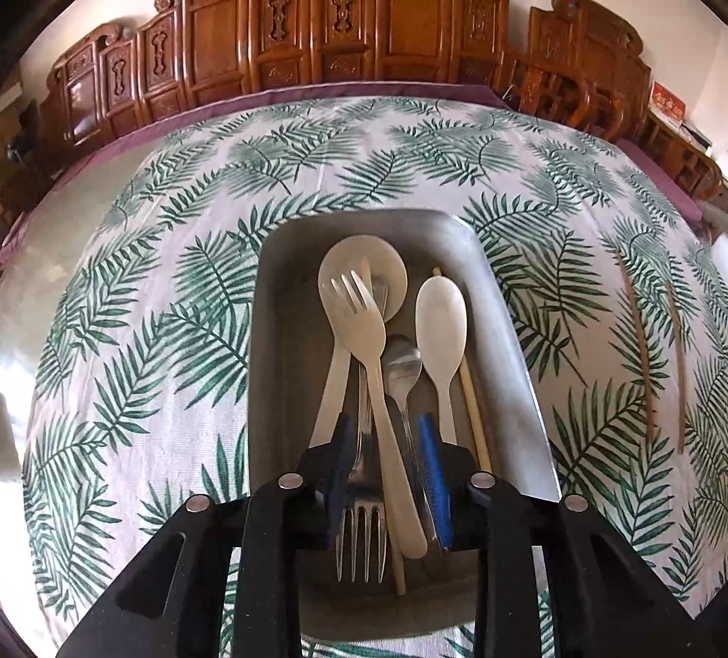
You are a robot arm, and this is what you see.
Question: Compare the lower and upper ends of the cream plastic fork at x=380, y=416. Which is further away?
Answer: The upper end

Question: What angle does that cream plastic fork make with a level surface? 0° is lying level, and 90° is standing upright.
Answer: 6 deg

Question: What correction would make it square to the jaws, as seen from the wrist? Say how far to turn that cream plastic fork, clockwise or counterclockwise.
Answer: Turn it 16 deg clockwise

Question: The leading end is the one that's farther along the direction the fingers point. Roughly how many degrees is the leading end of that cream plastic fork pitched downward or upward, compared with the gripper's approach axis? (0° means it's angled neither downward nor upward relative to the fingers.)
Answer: 54 deg upward

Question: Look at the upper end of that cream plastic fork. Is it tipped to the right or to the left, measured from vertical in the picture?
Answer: To the left

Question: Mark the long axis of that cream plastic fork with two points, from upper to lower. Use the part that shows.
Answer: x=348, y=271 and x=416, y=559

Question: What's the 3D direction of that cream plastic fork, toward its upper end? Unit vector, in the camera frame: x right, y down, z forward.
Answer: (-0.20, -0.89, 0.40)

